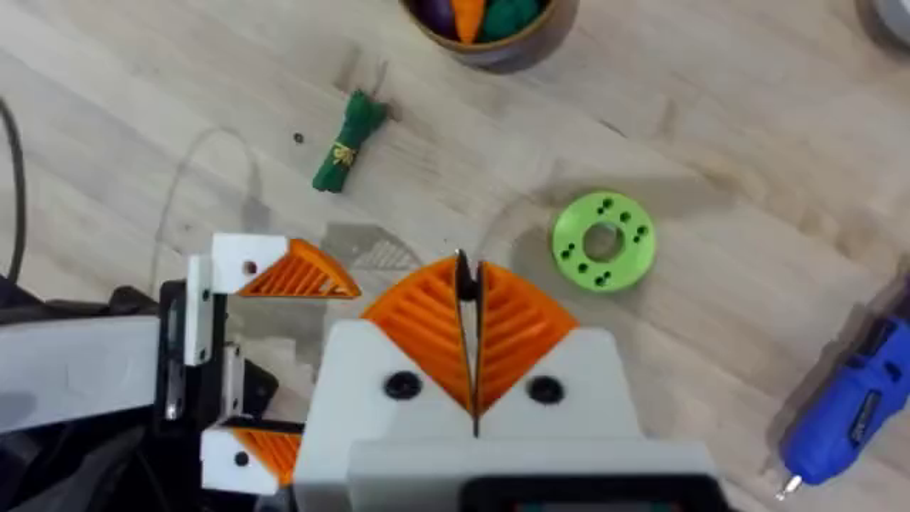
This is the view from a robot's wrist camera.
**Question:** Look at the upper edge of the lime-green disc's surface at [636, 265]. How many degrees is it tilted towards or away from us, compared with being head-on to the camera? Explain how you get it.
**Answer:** Normal (right, down, forward): [-0.15, 0.10, -0.98]
Result: 7 degrees towards

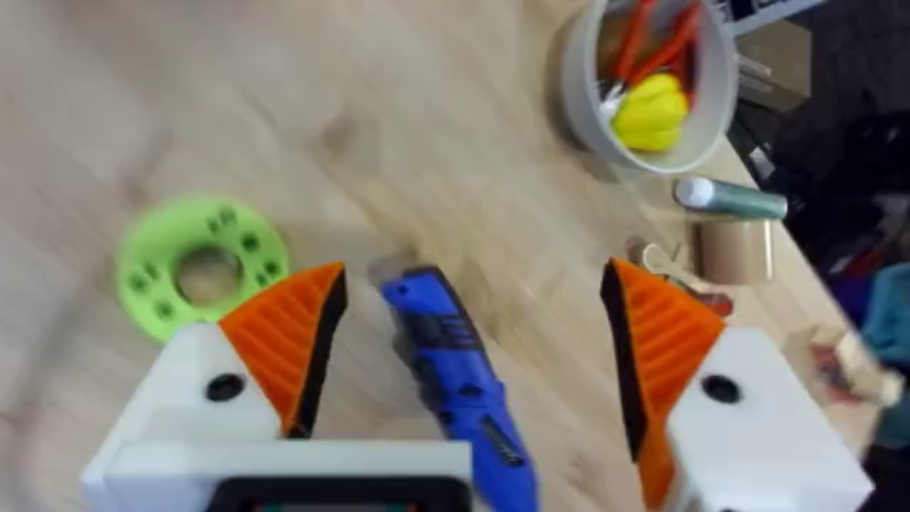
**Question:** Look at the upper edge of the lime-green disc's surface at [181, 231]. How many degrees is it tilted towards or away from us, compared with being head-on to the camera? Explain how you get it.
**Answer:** Normal (right, down, forward): [0.43, 0.06, -0.90]
Result: 1 degree towards

